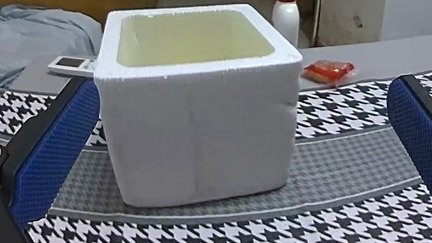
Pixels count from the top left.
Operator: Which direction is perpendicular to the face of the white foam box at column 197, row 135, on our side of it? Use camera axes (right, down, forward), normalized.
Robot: (0.22, 0.58, -0.79)
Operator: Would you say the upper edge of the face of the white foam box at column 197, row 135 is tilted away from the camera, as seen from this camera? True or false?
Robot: False.
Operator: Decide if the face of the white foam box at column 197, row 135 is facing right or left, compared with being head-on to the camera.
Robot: Right.
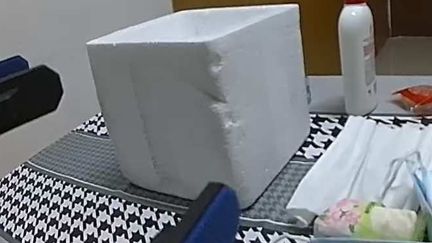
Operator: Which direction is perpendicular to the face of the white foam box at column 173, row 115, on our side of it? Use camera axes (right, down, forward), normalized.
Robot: (-0.48, 0.40, -0.78)
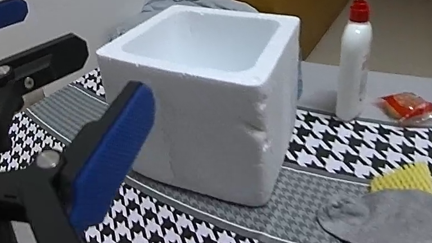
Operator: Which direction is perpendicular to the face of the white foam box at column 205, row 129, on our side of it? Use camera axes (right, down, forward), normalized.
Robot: (-0.37, 0.57, -0.73)
